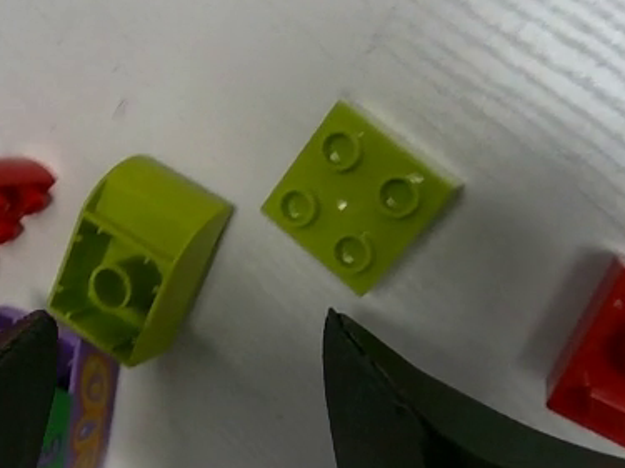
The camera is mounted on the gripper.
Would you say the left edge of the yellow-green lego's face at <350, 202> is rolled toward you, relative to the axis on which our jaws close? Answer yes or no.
No.
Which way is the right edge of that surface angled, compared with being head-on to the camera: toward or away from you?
Toward.
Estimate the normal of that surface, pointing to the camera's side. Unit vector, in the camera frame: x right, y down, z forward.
(-0.32, 0.11, -0.94)
